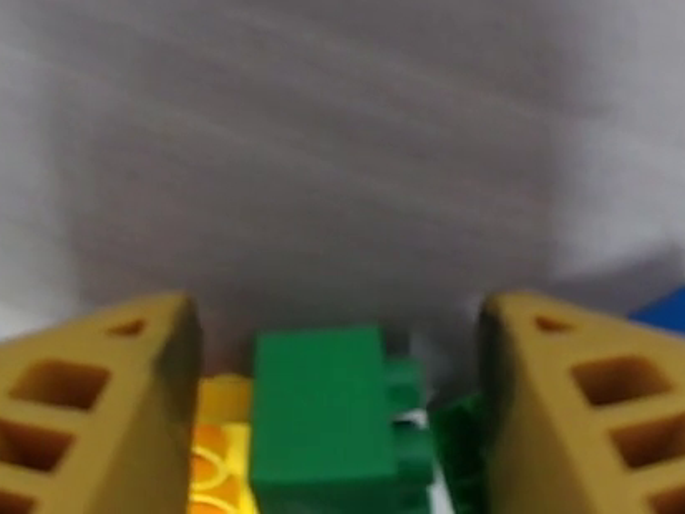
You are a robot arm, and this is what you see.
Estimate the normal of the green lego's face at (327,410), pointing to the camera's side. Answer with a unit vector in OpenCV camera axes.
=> [-0.07, -0.81, -0.58]
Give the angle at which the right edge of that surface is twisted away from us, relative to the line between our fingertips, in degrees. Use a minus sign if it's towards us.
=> -5
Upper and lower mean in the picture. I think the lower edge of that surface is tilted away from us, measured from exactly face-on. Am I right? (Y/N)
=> N
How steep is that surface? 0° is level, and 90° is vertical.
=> 90°
